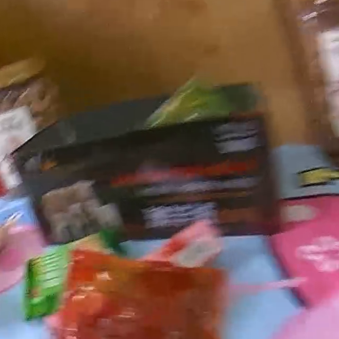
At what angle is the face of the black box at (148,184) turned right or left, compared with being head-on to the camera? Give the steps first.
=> Normal (right, down, forward): x=-0.17, y=0.34, z=-0.92
Result: 13° left
